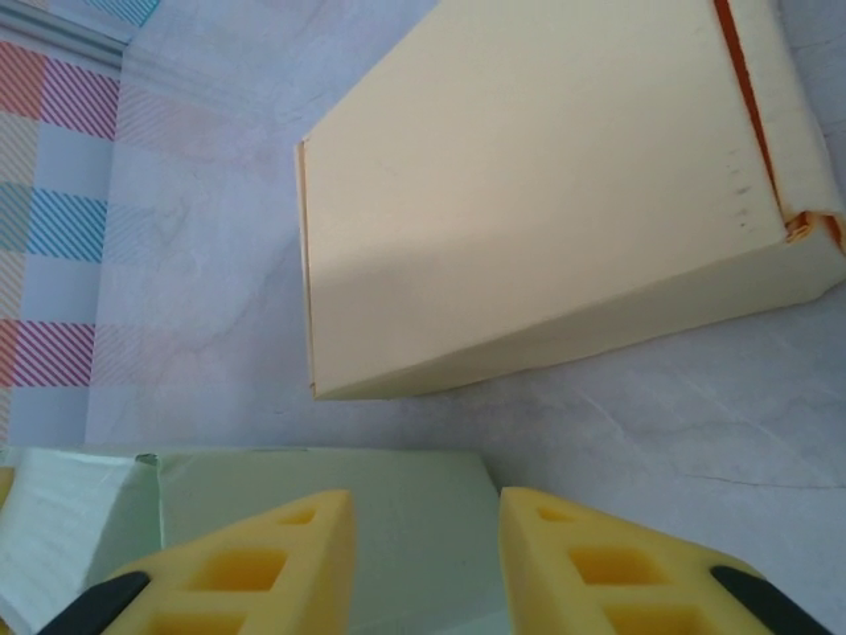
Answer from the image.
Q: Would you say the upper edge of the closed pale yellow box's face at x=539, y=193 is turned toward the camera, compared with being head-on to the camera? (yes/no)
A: No.
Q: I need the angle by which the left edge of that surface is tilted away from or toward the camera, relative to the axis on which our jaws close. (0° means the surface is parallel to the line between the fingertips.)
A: 47 degrees away from the camera.
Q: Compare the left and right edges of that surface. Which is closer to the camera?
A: The right edge.
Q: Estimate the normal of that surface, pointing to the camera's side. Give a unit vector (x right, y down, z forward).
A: [-0.73, -0.09, -0.68]
